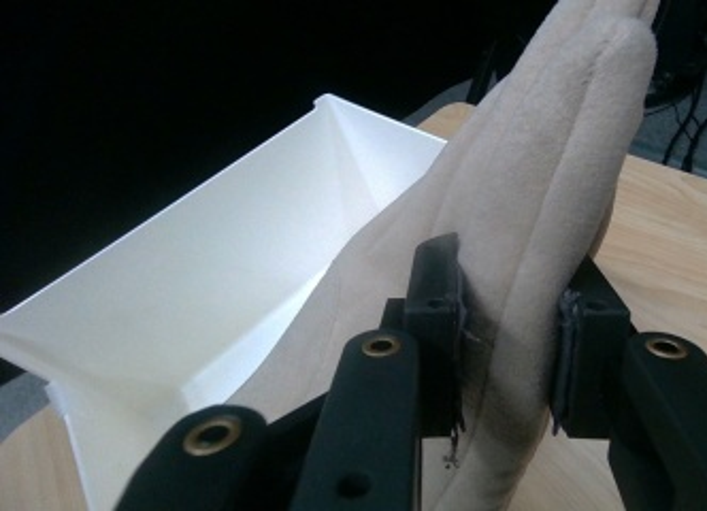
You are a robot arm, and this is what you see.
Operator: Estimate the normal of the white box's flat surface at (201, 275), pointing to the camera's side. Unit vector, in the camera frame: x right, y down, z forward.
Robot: (0.51, 0.39, -0.77)
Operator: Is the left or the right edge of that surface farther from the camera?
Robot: Right.
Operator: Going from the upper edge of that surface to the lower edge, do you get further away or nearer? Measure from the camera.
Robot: Further away.
